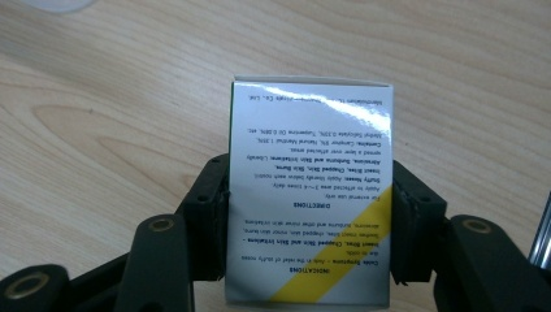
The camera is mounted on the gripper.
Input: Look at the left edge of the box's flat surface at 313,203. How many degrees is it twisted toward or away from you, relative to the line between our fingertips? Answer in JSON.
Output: {"direction": "away", "degrees": 2}
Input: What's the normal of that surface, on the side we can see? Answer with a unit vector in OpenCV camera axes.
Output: [-0.03, -0.09, -1.00]
